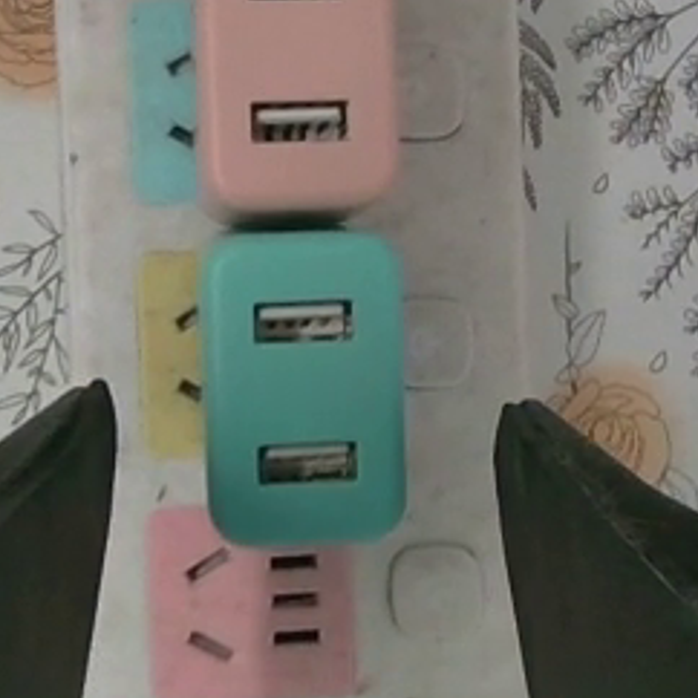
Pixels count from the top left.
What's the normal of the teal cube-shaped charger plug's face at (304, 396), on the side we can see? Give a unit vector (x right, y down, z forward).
(0.13, 0.10, -0.99)
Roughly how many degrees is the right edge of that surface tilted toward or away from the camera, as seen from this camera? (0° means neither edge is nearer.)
away by 6°
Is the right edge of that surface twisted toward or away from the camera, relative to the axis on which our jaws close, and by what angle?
away by 6°
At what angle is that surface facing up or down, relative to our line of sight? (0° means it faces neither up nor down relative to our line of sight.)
down by 8°
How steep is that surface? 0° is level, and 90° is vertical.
2°
